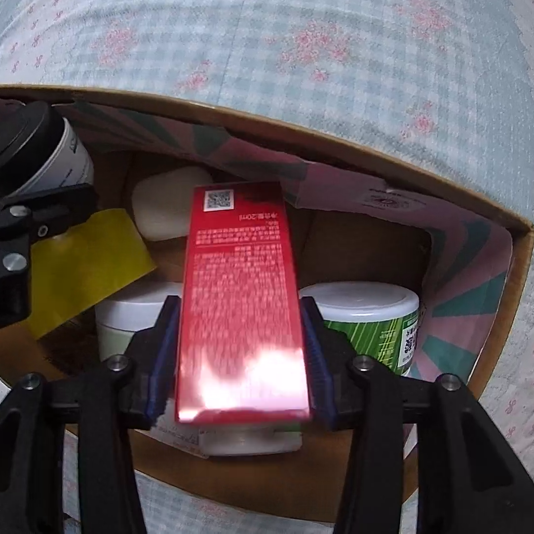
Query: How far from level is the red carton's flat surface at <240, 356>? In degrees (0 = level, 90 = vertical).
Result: 32°.
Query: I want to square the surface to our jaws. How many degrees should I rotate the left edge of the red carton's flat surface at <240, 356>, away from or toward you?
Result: Turn it 1° toward me.
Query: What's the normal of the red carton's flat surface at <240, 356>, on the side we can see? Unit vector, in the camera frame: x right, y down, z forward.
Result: x=0.07, y=-0.40, z=-0.91
